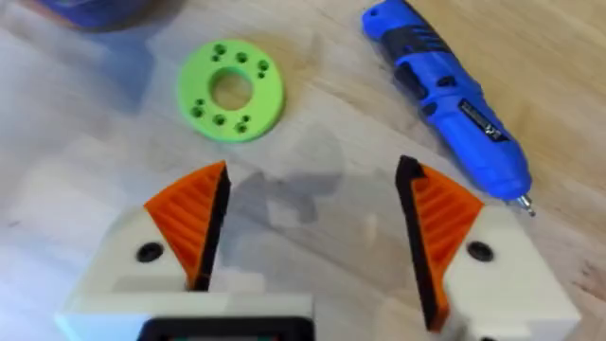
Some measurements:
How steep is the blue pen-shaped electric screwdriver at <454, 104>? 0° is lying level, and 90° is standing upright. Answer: 3°
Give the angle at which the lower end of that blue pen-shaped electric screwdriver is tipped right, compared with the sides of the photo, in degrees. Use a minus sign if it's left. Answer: 36
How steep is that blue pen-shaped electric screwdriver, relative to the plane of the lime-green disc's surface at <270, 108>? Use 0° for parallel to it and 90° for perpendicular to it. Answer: 4°
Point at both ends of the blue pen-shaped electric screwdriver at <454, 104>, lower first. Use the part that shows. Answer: <534, 214> and <378, 1>
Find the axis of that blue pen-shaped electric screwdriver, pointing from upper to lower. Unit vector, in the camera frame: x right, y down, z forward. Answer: x=0.54, y=0.83, z=-0.11
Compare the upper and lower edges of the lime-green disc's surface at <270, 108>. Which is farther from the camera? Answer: upper
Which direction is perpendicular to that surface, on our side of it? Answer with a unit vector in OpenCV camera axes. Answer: x=0.05, y=-0.09, z=-0.99
